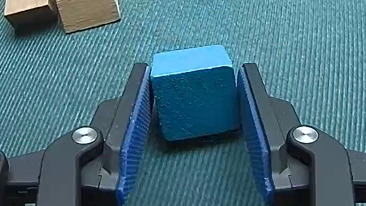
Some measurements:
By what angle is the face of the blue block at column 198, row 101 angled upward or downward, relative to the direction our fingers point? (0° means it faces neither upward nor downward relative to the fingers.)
upward by 7 degrees

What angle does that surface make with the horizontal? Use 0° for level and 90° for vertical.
48 degrees

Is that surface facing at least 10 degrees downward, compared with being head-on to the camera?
yes

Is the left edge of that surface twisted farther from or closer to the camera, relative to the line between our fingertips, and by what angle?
closer to the camera by 6 degrees

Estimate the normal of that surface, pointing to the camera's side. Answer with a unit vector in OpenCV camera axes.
[0.07, 0.47, -0.88]

